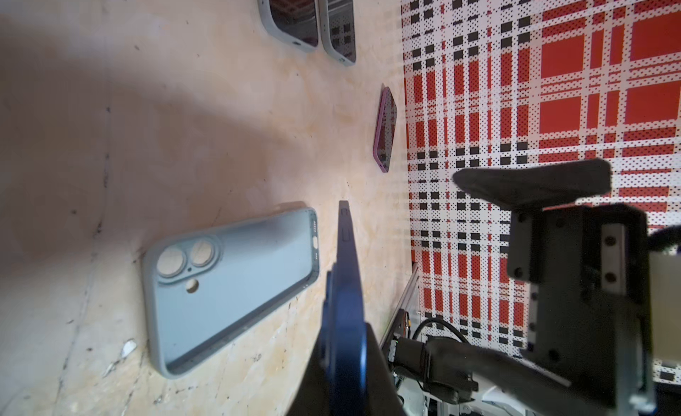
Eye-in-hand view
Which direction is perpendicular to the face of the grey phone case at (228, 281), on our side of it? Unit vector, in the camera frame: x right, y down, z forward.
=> (0.88, -0.01, -0.48)
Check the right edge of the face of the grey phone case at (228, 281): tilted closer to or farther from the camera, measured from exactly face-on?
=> Farther from the camera
